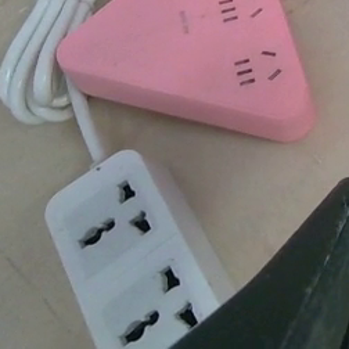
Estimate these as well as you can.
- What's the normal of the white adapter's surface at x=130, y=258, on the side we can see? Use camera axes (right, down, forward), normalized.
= [-0.45, -0.27, -0.85]
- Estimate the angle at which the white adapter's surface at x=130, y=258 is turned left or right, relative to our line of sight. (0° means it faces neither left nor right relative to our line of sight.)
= left by 30°
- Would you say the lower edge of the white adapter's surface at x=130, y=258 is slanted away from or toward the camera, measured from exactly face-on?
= toward
